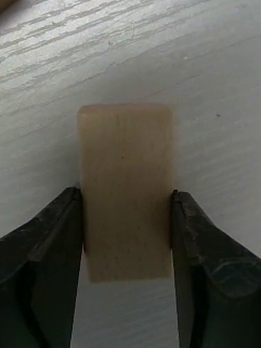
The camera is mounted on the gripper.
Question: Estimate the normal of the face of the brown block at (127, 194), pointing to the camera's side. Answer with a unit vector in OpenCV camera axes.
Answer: (0.05, 0.26, -0.96)

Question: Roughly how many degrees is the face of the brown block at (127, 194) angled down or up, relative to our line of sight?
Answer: down by 18 deg

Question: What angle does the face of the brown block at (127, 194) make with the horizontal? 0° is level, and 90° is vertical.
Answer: 1 deg

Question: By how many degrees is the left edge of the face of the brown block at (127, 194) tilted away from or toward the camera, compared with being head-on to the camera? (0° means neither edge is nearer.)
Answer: toward the camera by 3 deg

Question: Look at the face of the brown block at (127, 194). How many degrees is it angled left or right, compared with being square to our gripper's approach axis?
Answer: right by 7 deg

